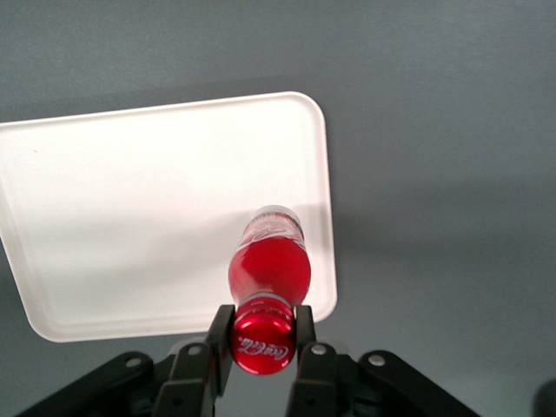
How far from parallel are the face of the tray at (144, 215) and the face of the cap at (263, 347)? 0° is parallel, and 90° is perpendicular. 9 degrees
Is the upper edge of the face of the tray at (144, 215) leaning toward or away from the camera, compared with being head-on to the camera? toward
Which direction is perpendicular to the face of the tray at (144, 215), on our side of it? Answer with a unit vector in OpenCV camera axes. (-0.01, 0.24, -0.97)
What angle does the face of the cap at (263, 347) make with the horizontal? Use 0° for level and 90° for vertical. 9 degrees
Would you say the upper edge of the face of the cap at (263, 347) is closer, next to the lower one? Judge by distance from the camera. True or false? true
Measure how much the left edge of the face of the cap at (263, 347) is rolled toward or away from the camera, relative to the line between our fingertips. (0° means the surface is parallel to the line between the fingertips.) toward by 2 degrees
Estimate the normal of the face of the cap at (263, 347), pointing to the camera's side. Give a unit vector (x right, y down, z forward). (0.02, 0.09, -1.00)
